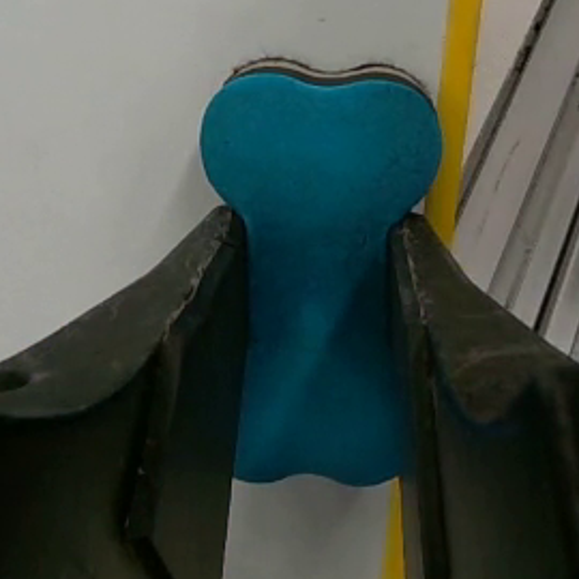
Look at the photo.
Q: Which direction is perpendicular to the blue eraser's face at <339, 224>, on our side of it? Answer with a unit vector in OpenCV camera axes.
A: (-0.11, 0.34, -0.94)
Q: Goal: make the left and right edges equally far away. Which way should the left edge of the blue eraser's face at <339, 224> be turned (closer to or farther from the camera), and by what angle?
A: turn it 3 deg closer to the camera
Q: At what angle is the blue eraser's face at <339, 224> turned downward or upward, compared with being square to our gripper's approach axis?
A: 41 deg upward
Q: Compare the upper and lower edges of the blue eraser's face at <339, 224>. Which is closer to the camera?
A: the upper edge
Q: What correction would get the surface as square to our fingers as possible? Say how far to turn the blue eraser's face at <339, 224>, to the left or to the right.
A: turn it 2 deg to the right
